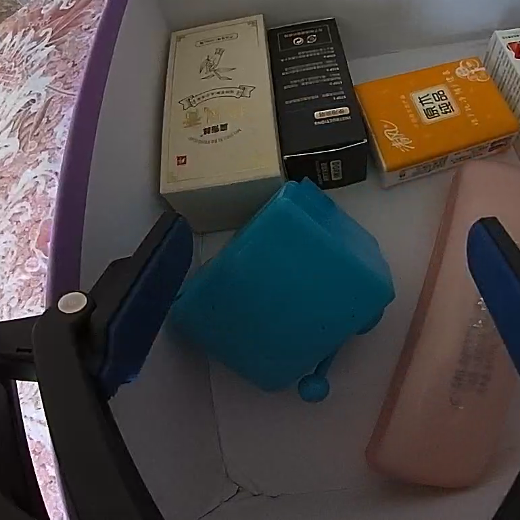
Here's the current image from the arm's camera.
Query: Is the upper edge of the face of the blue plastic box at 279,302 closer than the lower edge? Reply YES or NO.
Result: YES
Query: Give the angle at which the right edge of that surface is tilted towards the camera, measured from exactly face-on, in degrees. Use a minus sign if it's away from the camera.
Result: 4
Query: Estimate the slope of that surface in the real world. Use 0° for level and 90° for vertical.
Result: 38°
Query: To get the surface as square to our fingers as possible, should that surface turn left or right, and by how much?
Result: turn it left by 2°
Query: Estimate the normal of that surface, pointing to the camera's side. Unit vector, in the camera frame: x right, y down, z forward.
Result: (-0.11, 0.38, -0.92)
